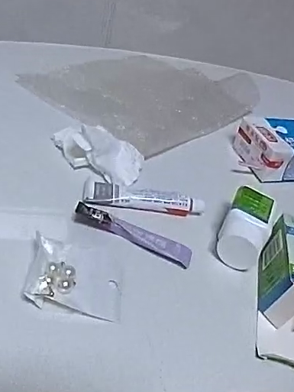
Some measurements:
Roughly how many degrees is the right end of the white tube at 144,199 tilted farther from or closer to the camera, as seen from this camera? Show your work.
Ends: right 204,208; left 84,191
Axis, left to right (right, down, forward): x=0.99, y=0.13, z=0.06
Result: Farther by 4 degrees

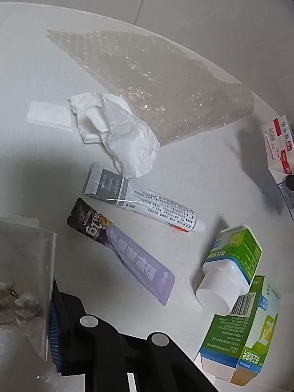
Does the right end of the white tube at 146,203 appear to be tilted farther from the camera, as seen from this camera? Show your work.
Ends: right 204,230; left 86,180
Axis, left to right (right, down, forward): x=0.91, y=0.35, z=0.24
Result: Yes

